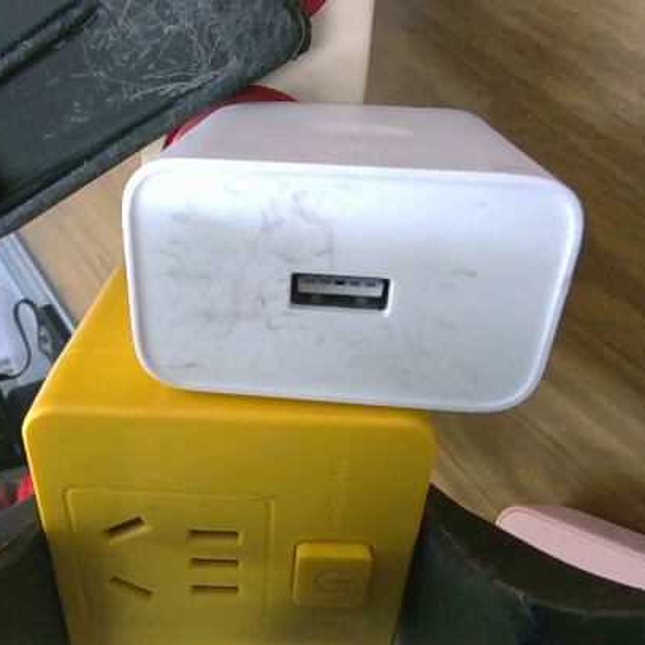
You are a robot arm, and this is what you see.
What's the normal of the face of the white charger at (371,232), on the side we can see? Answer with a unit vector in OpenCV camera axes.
[0.01, 0.37, -0.93]
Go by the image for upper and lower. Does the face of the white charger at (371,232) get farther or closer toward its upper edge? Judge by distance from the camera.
Closer.
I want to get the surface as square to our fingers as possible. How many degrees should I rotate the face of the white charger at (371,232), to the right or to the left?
Turn it 5 deg to the right.
